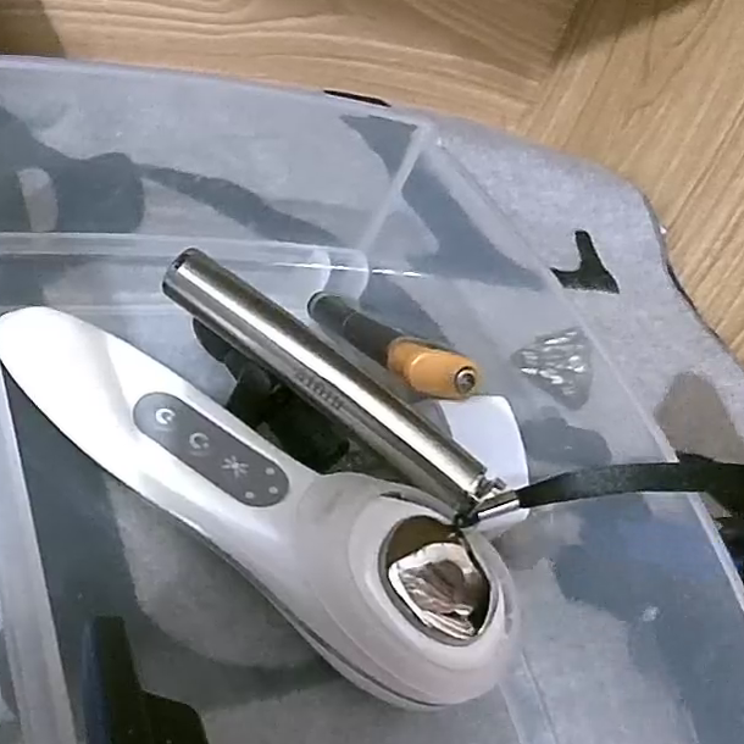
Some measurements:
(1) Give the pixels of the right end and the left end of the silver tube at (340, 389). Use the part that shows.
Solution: (503, 520) and (169, 267)
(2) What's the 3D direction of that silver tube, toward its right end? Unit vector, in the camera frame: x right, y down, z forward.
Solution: [0.80, 0.57, -0.17]
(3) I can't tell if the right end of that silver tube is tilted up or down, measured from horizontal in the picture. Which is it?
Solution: Down
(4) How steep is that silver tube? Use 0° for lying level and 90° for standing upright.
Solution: 6°
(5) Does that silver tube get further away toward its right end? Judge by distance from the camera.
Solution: Nope
